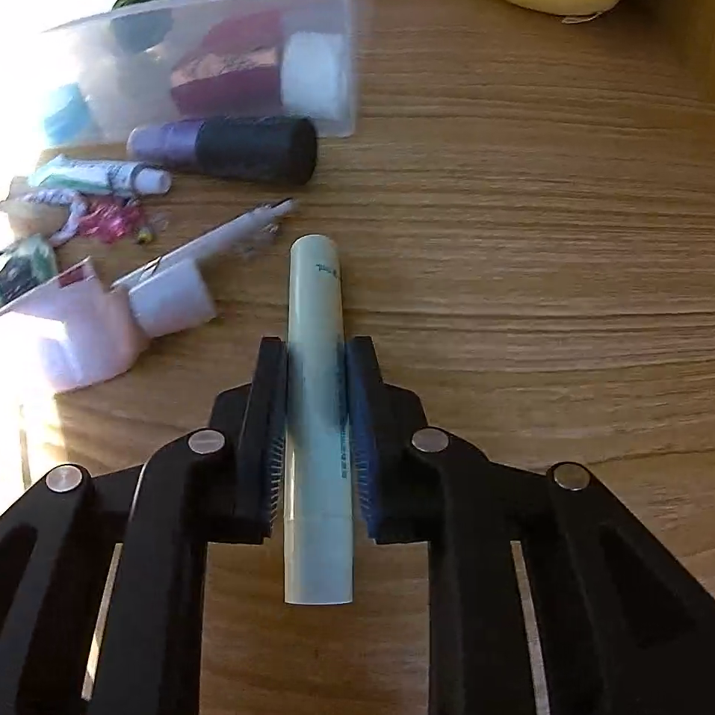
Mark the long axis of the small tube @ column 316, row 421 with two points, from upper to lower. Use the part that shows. column 314, row 235 and column 317, row 604
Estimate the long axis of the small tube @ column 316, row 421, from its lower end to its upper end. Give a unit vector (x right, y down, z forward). [-0.06, -0.89, 0.45]
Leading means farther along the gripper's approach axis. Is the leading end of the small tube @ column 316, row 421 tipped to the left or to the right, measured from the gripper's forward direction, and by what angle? 0°
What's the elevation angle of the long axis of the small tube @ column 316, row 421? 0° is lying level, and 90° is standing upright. 1°
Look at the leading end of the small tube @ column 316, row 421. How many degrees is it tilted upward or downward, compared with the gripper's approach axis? 33° upward
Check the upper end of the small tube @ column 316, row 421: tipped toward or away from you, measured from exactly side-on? away from me
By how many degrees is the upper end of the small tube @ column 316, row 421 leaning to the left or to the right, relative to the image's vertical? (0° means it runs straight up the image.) 0°
